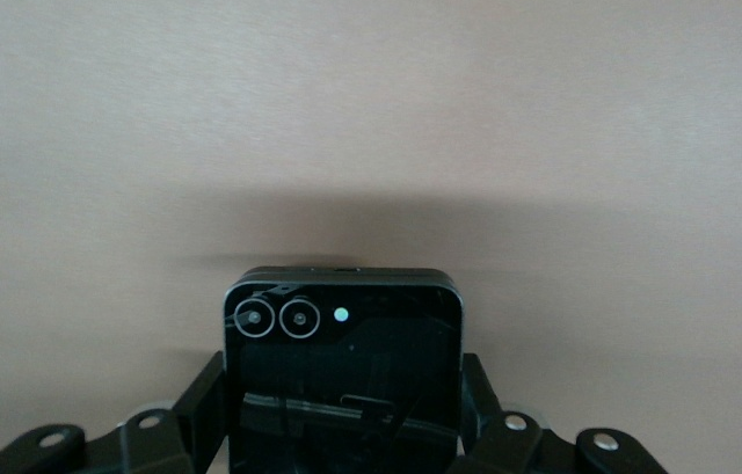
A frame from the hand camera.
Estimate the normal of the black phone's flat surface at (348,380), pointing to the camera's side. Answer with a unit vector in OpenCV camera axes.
x=0.02, y=0.18, z=-0.98
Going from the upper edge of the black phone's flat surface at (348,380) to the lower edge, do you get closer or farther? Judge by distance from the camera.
Farther
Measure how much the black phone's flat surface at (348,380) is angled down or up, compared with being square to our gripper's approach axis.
1 deg down
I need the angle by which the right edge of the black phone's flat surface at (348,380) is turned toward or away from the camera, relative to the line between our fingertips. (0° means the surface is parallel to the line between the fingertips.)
1 deg away
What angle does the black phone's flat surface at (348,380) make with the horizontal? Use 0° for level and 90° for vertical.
3 deg
